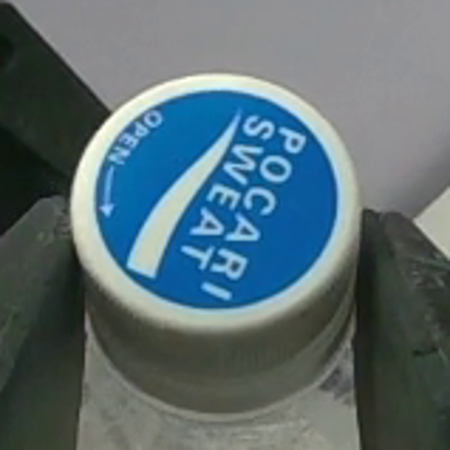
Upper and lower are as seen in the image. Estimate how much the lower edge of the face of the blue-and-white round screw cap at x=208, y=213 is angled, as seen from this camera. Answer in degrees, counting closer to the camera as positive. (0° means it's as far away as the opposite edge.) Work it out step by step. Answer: Normal (right, down, forward): x=0.00, y=-0.34, z=-0.94
Result: 20
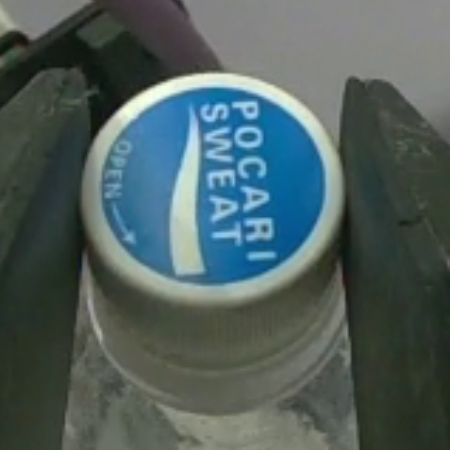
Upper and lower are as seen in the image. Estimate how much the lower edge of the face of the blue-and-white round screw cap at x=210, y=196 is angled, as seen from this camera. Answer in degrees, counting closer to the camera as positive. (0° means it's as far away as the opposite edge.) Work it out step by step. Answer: Normal (right, down, forward): x=-0.02, y=-0.35, z=-0.94
Result: 22
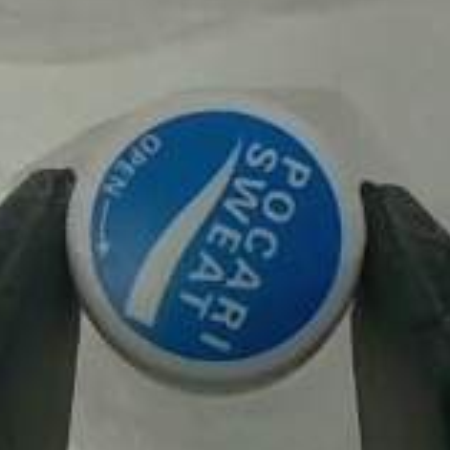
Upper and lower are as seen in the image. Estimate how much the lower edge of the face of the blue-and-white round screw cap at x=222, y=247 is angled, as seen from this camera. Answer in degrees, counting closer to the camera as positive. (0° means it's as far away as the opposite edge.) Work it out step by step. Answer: Normal (right, down, forward): x=0.01, y=-0.22, z=-0.98
Result: 11
